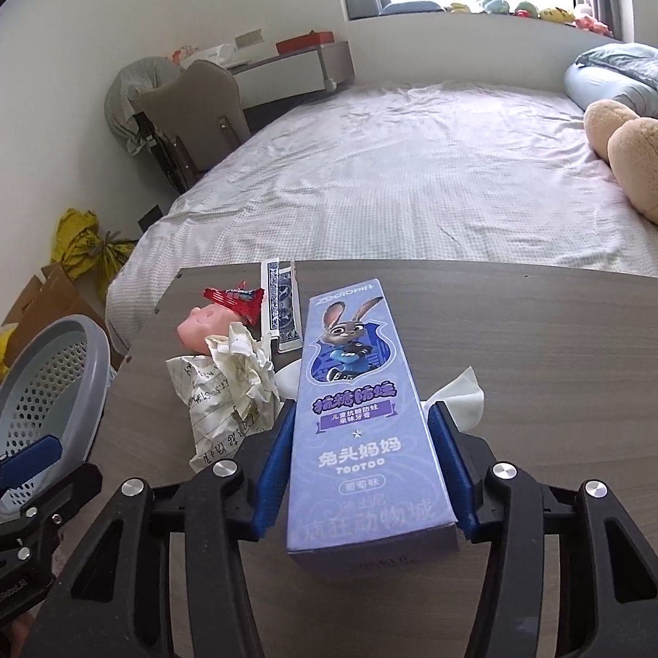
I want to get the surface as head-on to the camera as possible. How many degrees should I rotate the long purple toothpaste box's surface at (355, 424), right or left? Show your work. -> Normal (right, down, forward): (-0.27, -0.81, -0.52)
Result: turn it right by 17 deg
